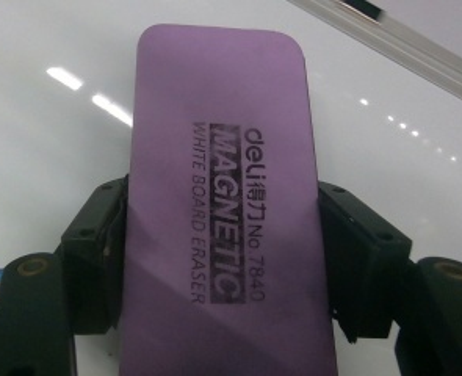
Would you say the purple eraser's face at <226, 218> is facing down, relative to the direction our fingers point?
nope
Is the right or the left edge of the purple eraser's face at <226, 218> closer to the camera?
left
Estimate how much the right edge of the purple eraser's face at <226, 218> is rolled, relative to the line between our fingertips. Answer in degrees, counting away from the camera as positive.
3
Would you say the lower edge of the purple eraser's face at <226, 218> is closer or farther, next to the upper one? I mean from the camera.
closer
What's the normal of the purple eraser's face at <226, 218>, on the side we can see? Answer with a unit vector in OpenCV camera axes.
(0.20, -0.23, -0.95)
